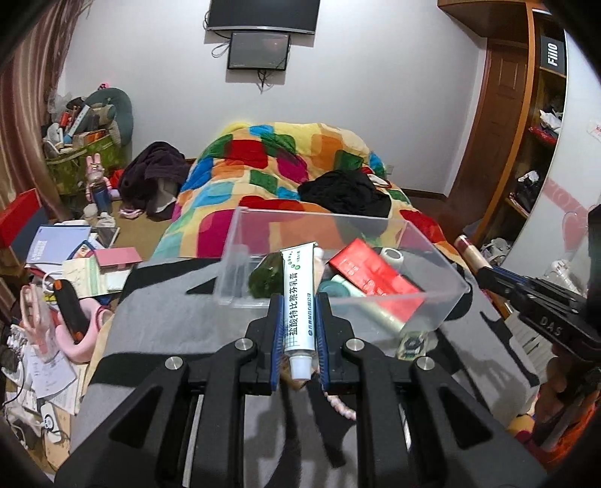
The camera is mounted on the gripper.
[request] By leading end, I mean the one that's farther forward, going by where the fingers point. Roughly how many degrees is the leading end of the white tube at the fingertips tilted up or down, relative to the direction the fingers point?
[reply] up by 39°
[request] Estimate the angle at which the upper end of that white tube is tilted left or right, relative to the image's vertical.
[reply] left by 1°
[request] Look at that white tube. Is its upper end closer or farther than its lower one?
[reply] farther
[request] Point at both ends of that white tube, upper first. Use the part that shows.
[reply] [297, 242] and [300, 379]
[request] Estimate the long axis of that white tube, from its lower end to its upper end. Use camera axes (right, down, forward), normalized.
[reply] x=-0.02, y=-0.82, z=0.57
